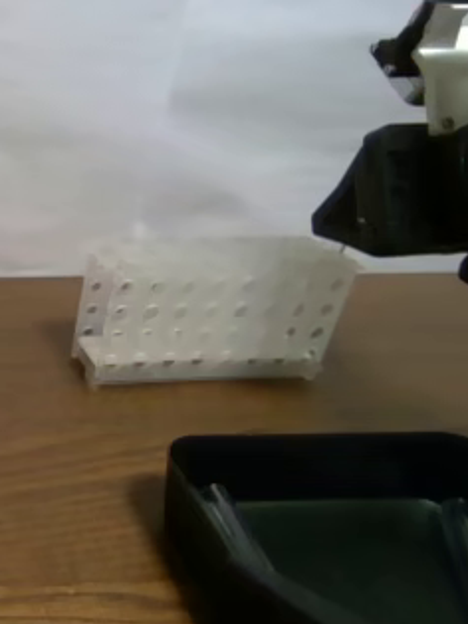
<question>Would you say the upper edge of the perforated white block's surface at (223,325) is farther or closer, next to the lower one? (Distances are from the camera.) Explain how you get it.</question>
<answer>Normal (right, down, forward): (0.47, 0.45, -0.76)
Result: closer</answer>
